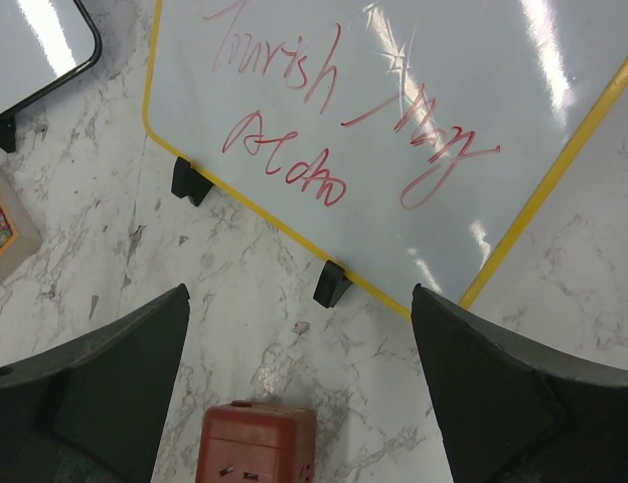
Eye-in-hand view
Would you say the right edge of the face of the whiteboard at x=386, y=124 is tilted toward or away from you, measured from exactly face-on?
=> toward
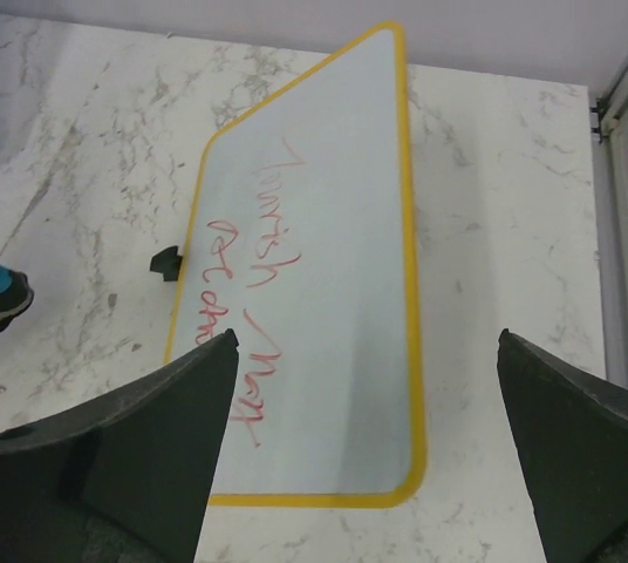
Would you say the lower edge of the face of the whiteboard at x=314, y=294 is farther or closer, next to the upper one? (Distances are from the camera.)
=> closer
